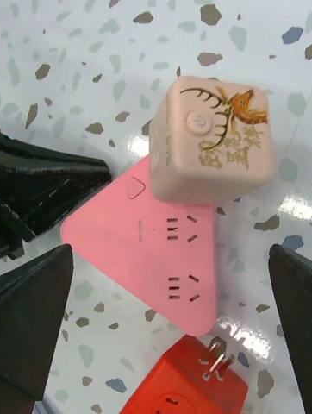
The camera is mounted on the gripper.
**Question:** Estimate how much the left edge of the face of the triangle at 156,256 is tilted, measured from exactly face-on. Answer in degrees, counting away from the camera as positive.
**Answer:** 13

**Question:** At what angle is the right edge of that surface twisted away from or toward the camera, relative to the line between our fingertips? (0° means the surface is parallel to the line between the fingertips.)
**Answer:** 11° toward

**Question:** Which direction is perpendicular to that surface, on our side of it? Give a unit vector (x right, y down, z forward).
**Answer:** [-0.23, -0.07, -0.97]

